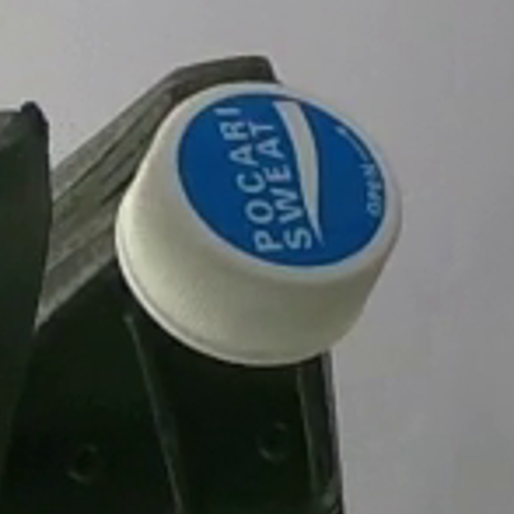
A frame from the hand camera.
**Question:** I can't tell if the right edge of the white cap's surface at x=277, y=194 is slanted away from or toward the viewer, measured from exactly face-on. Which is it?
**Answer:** away

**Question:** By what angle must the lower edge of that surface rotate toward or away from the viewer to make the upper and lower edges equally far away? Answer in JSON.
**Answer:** {"turn": "away", "degrees": 38}

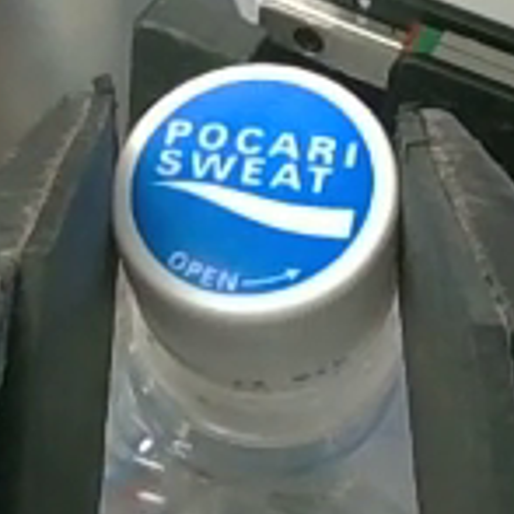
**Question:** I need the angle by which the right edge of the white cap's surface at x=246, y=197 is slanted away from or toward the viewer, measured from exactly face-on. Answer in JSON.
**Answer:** {"direction": "toward", "degrees": 4}

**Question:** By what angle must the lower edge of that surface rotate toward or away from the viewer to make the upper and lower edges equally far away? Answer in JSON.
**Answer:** {"turn": "away", "degrees": 26}

